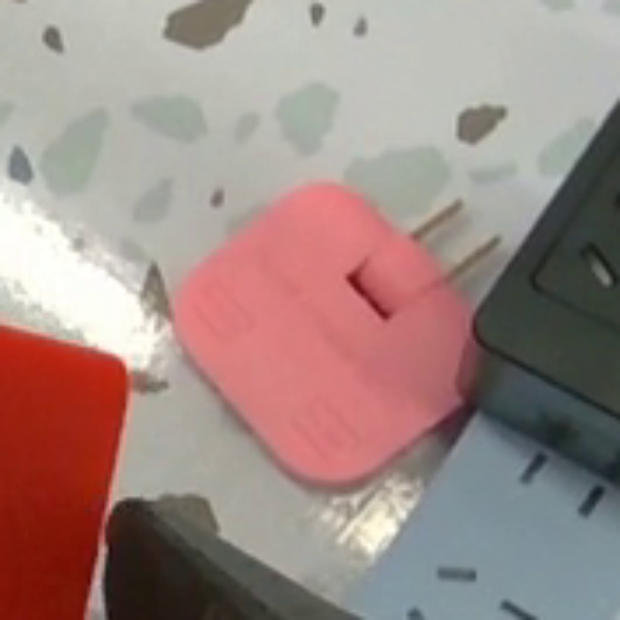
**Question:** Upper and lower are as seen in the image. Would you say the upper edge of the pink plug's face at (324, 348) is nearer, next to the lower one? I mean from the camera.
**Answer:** nope

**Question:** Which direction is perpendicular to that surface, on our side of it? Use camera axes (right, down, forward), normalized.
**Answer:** [-0.02, -0.25, -0.97]

